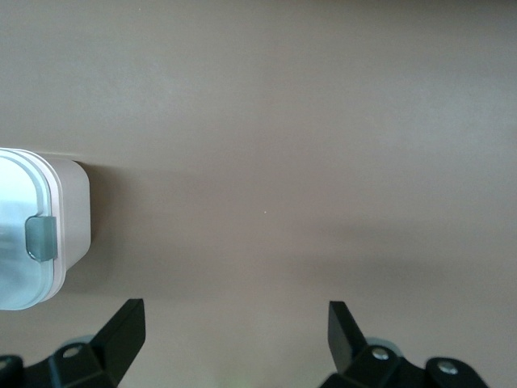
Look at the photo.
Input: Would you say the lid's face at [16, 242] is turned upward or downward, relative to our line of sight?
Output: Downward
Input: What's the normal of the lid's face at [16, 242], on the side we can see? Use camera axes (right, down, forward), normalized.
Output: x=0.04, y=0.14, z=-0.99
